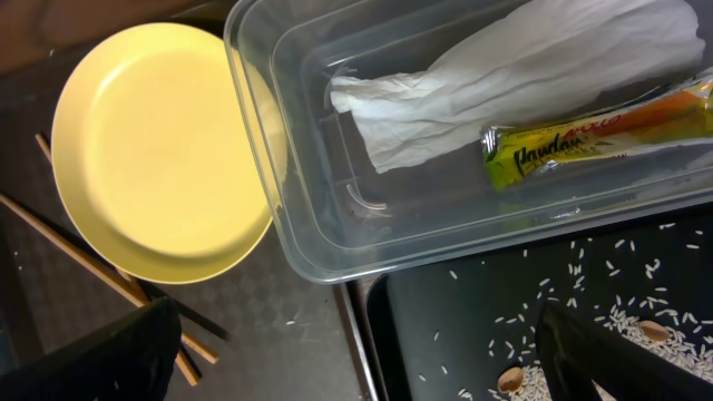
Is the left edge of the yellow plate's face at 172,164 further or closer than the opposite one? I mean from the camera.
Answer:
Further.
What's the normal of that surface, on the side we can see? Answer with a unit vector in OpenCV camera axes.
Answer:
[-0.14, 0.11, -0.98]
